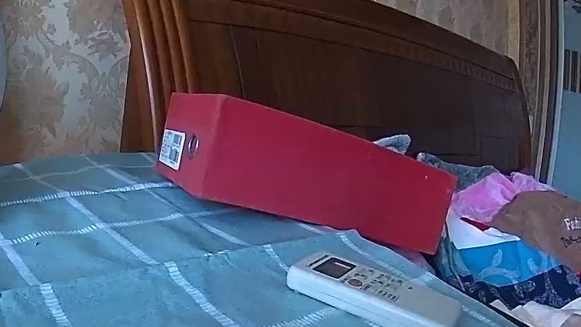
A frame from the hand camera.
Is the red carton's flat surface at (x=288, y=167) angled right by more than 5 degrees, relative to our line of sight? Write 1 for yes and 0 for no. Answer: 1
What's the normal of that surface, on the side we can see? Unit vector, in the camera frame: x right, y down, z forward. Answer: [0.42, 0.18, -0.89]
